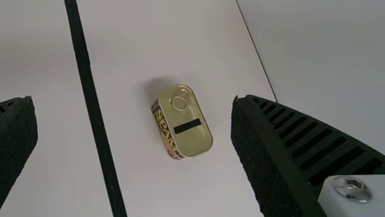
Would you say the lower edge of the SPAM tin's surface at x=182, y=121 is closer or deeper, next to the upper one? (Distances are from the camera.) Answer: Closer
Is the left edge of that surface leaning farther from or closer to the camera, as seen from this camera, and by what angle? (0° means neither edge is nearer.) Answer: 20 degrees closer
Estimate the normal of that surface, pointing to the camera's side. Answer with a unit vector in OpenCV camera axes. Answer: (0.36, -0.28, -0.89)
